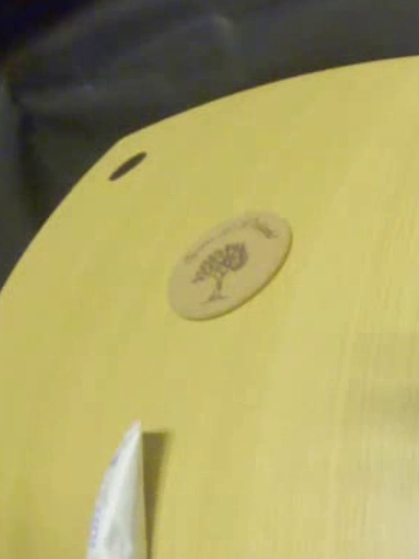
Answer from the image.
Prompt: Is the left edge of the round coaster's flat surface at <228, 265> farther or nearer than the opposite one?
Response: Farther

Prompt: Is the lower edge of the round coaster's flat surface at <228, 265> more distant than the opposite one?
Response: No

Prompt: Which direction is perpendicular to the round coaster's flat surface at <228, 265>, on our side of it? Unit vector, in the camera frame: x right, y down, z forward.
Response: x=-0.54, y=-0.58, z=-0.61

